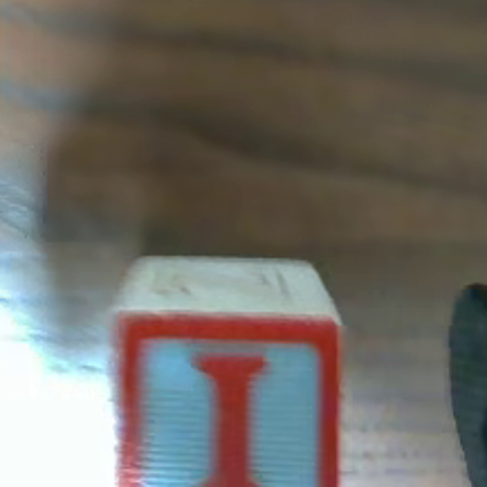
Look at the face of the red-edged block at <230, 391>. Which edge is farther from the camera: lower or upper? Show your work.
Normal (right, down, forward): x=0.03, y=0.17, z=-0.99
Result: Lower.
